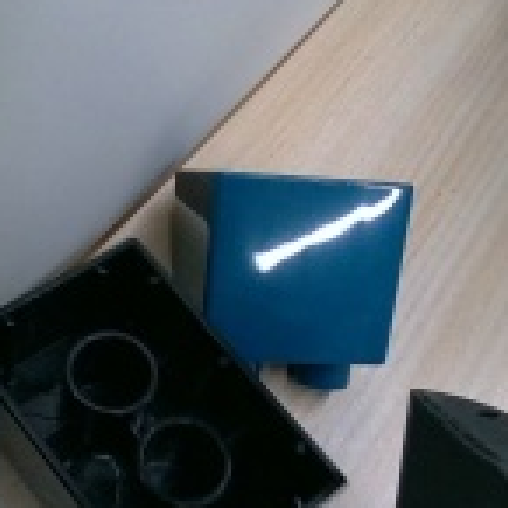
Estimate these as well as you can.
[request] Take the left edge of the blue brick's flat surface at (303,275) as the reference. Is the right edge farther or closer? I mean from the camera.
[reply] farther
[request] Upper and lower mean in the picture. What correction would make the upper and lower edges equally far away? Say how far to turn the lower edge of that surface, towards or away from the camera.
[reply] turn it towards the camera by 10 deg
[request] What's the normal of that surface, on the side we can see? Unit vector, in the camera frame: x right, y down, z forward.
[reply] (0.31, 0.13, -0.94)
